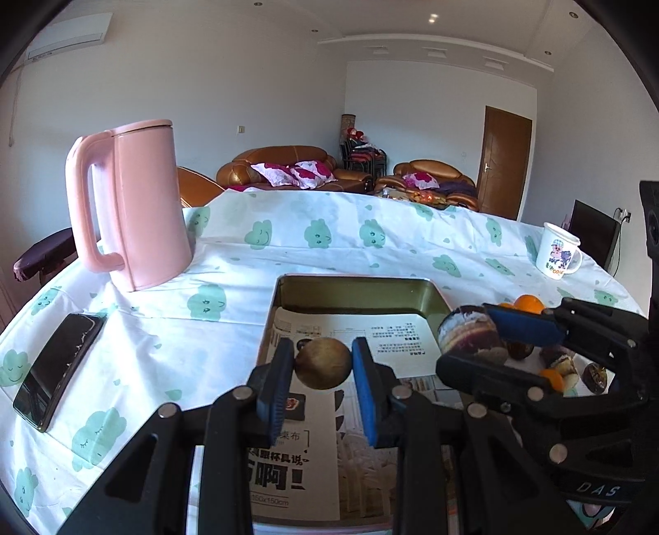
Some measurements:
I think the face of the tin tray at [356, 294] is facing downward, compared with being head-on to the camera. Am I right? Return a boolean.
True
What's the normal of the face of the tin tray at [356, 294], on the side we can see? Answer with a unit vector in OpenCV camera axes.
x=0.02, y=0.50, z=-0.87
